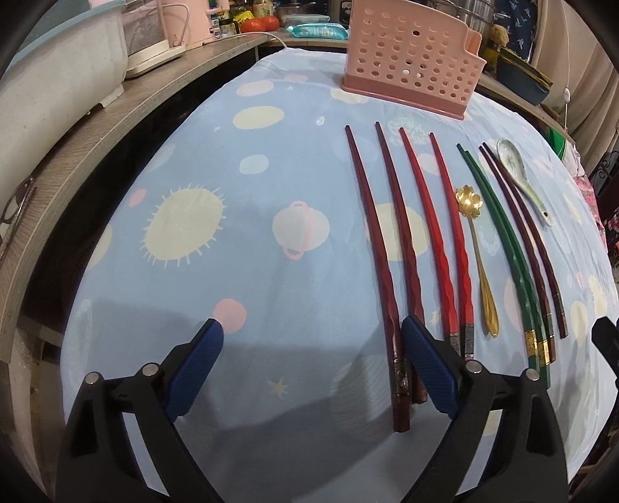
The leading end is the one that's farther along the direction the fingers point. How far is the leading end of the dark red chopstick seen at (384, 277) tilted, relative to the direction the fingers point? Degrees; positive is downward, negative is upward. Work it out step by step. Ends: upper (346, 125); lower (402, 432)
Axis, lower to upper (right, down, forward): x=-0.05, y=-0.87, z=0.49
Fingers: x=-0.01, y=-0.27, z=0.96
Result: -45
